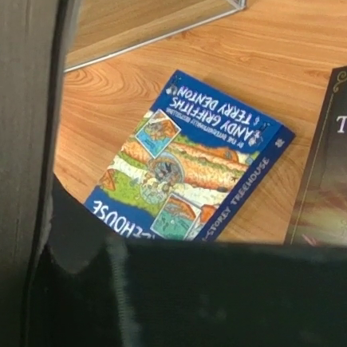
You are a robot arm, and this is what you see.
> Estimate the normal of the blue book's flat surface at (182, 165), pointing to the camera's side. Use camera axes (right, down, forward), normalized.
(-0.58, -0.34, -0.74)
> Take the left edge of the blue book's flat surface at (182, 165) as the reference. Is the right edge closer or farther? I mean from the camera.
Closer.
